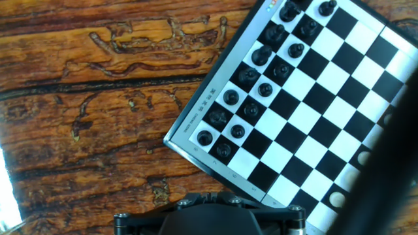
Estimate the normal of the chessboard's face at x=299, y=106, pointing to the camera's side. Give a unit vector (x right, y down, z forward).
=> [-0.02, 0.05, -1.00]
